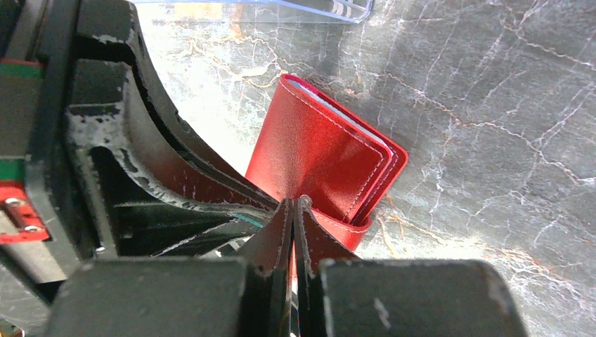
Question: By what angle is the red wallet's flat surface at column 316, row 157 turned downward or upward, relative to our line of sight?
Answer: 11 degrees downward

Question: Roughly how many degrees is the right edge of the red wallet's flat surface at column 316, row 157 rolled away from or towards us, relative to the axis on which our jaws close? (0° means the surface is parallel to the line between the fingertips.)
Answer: 35 degrees towards us

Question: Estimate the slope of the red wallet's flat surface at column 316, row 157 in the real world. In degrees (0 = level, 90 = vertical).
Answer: 3 degrees

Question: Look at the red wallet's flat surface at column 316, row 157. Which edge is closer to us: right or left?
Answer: the right edge

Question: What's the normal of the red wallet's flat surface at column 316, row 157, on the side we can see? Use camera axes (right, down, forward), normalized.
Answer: x=-0.58, y=0.19, z=-0.79

